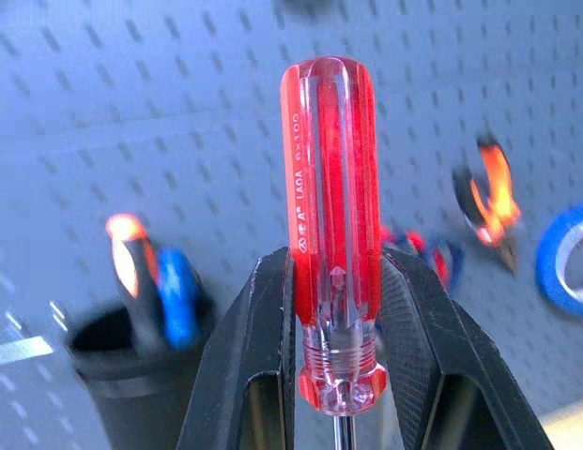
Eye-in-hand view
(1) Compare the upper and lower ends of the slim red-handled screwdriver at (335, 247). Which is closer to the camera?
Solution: upper
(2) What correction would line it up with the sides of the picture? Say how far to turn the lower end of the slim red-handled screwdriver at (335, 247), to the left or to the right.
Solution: turn it 2° left
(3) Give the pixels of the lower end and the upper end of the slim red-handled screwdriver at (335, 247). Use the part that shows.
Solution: (340, 448) and (329, 57)
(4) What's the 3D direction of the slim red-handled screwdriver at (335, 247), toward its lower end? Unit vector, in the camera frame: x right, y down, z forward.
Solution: (0.04, 0.99, 0.14)
